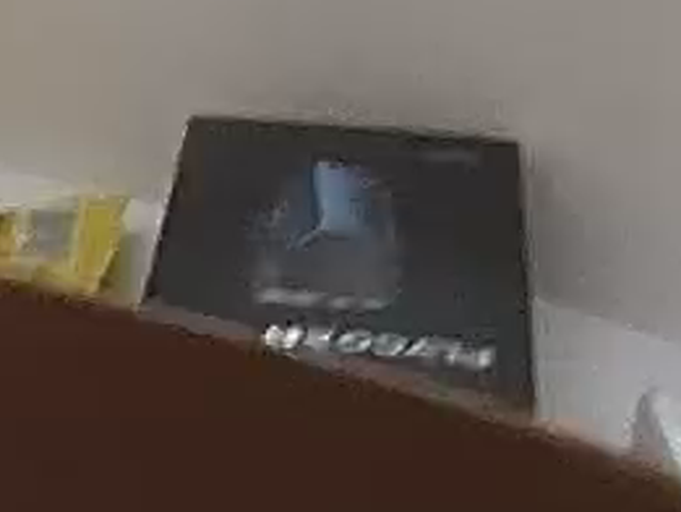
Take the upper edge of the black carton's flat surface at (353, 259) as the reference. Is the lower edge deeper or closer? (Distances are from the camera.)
Closer
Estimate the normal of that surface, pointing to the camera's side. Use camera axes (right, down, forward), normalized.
[0.04, -0.89, -0.46]
